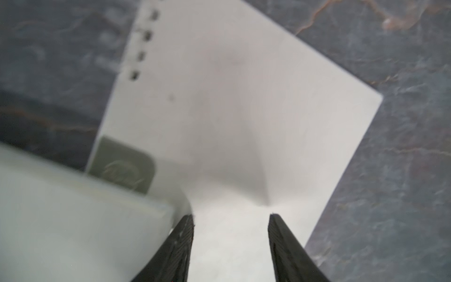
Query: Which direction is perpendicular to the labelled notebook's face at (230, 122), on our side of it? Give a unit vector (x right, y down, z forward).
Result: (0.13, 0.21, -0.97)
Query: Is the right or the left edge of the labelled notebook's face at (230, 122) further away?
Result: Right.
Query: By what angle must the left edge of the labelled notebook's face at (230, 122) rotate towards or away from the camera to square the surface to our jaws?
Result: Turn it away from the camera by 9°.
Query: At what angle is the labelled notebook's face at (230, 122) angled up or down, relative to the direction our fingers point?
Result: Up by 16°.
